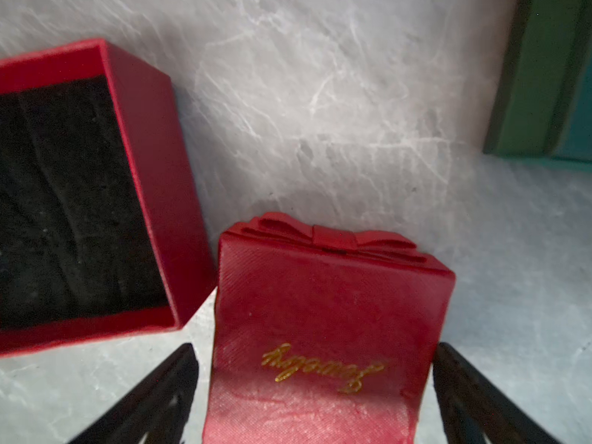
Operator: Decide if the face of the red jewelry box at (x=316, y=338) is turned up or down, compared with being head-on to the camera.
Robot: down
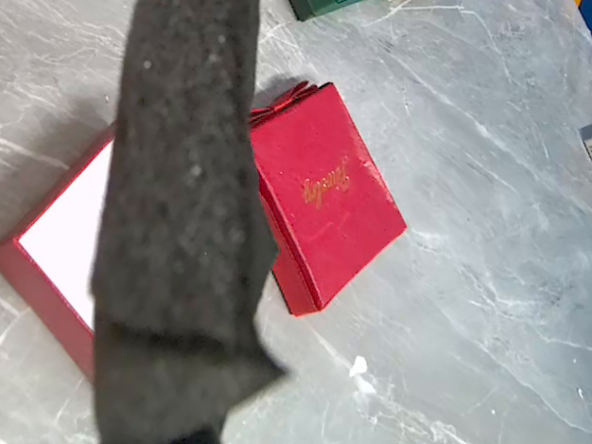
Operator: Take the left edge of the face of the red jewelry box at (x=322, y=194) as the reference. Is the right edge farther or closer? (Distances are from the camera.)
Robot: farther
